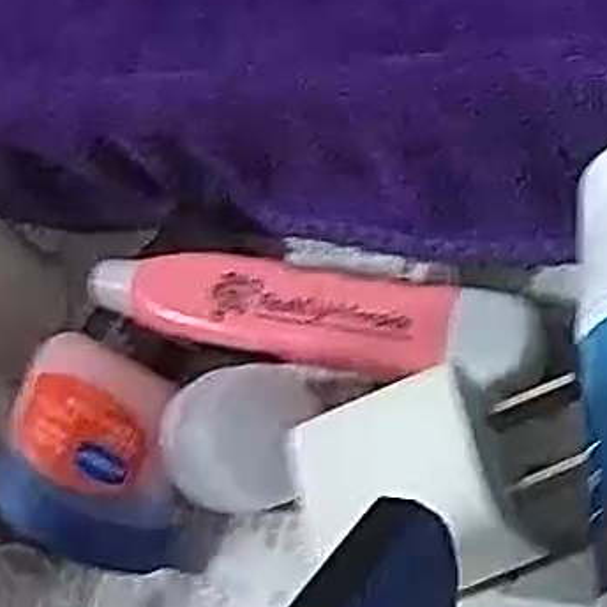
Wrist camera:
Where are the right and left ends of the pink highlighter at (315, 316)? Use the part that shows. (544, 349) and (89, 277)
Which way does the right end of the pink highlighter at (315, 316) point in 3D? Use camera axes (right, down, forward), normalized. x=0.87, y=0.12, z=-0.47
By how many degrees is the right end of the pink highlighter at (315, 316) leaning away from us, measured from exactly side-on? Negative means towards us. -29
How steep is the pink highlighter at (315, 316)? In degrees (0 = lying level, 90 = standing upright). 8 degrees
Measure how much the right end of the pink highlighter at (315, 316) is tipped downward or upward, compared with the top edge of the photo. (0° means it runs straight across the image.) 9 degrees down
